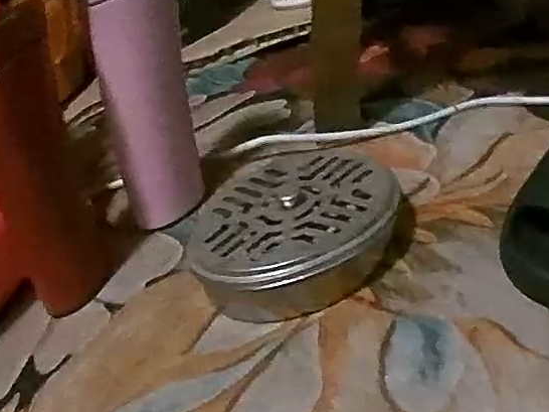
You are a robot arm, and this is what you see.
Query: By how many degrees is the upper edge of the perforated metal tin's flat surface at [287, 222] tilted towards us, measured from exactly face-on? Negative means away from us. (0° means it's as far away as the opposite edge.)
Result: -57
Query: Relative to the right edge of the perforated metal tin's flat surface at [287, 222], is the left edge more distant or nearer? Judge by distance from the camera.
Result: More distant
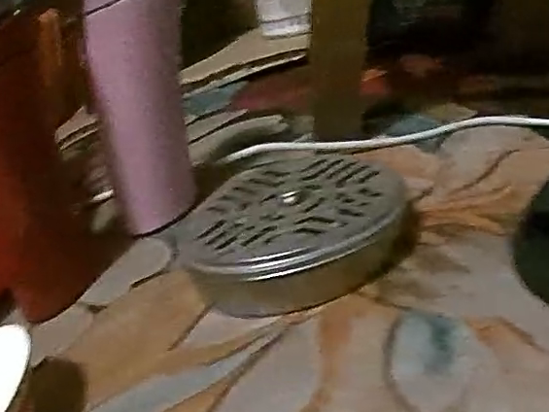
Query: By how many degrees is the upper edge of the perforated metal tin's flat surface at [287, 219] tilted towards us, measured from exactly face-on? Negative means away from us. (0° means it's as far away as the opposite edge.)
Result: -61
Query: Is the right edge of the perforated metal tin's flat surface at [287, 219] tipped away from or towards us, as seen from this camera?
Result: Towards
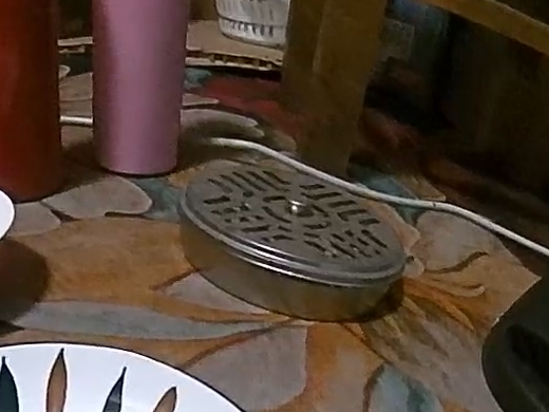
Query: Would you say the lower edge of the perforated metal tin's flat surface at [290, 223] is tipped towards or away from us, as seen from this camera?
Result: Towards
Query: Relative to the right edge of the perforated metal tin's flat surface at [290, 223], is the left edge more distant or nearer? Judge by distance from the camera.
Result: Nearer
